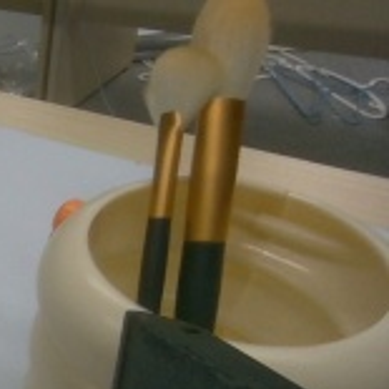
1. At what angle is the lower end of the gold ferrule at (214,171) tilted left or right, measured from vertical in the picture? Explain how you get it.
Ends: lower (203,240); upper (225,98)
Result: left by 9°
